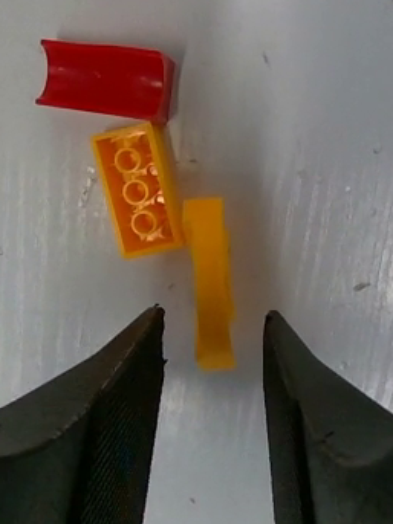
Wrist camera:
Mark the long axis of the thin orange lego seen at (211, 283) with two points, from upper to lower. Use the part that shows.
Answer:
(204, 198) and (219, 369)
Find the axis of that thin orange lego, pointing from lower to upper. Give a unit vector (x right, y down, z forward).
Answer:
x=-0.09, y=-0.99, z=-0.11
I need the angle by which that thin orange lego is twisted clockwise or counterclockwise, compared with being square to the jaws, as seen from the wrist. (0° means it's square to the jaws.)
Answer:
counterclockwise by 8 degrees
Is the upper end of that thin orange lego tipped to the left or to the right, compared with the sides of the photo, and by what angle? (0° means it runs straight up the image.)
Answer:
to the left by 5 degrees
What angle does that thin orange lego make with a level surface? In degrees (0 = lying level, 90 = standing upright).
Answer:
5 degrees
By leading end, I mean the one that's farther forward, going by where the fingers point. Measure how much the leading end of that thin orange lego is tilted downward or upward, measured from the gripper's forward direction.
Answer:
upward by 46 degrees
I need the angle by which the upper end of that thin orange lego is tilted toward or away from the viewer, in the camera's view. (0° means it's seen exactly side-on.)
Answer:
toward the viewer by 9 degrees
